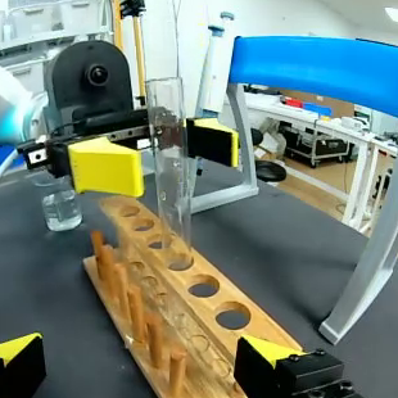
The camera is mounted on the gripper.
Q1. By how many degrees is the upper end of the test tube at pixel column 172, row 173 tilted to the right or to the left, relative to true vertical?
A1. to the left by 2 degrees

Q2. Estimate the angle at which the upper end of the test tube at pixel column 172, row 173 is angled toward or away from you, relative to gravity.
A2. toward me by 1 degree

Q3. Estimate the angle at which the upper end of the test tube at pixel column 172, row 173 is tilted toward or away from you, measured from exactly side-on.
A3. toward me by 26 degrees

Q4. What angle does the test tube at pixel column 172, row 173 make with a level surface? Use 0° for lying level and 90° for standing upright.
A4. 88 degrees

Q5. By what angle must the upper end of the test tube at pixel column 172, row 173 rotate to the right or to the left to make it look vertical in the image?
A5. turn it to the right by 5 degrees

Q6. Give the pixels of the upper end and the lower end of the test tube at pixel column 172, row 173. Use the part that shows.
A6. column 163, row 78 and column 178, row 270

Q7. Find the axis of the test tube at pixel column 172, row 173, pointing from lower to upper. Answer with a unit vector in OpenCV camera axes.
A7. (-0.01, -0.88, -0.47)

